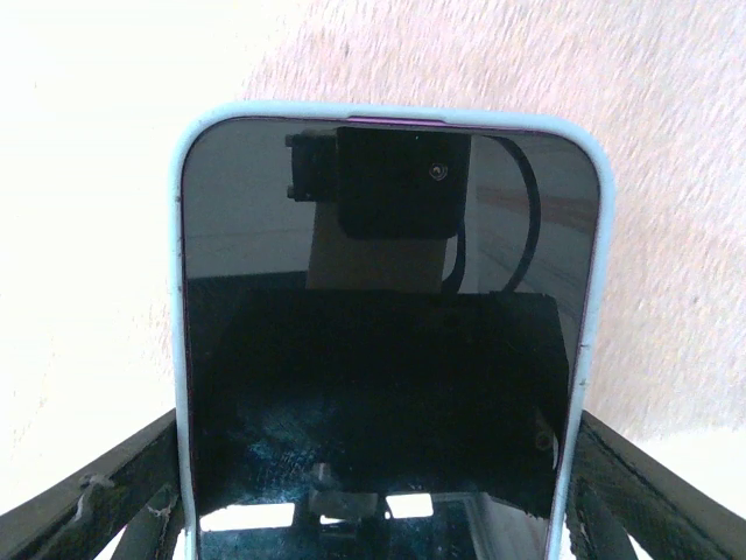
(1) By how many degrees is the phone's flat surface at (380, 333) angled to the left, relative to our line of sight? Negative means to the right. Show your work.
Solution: Normal (right, down, forward): x=0.04, y=0.18, z=-0.98
Result: -3
